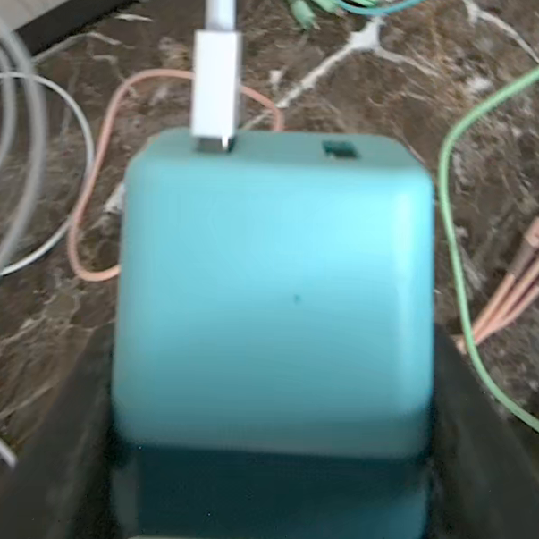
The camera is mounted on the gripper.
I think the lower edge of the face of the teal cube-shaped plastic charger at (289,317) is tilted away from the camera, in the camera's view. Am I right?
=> Yes
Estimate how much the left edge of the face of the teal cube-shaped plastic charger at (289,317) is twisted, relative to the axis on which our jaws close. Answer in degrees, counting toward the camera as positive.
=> -1
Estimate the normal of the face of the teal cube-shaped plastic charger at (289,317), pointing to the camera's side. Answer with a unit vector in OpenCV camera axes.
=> [-0.01, 0.32, -0.95]
